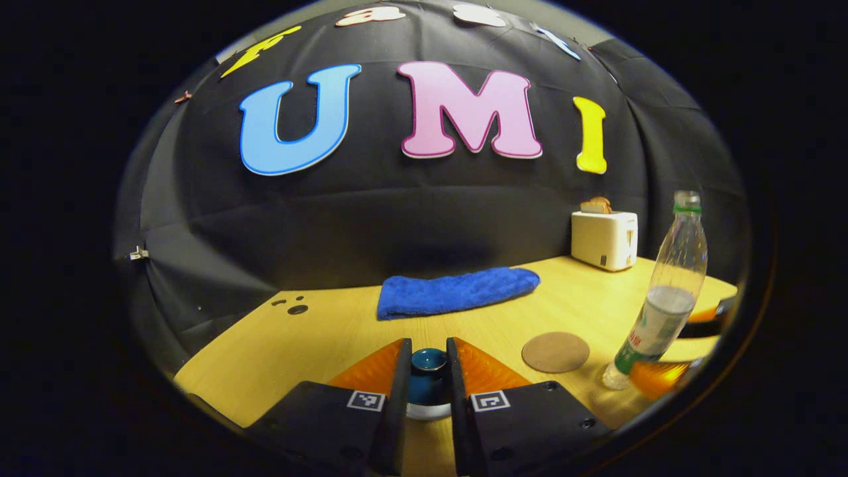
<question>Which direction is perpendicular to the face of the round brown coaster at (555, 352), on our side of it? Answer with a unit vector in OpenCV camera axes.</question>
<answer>(-0.12, -0.98, -0.16)</answer>
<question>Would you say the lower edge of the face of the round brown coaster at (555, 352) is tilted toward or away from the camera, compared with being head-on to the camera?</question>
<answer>Toward</answer>
